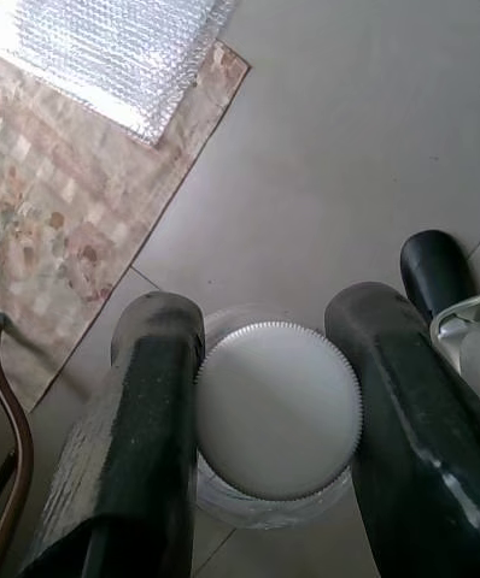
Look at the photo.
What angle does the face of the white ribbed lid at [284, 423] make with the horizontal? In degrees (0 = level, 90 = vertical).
25°

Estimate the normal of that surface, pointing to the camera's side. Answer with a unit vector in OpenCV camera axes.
(-0.06, -0.22, -0.97)

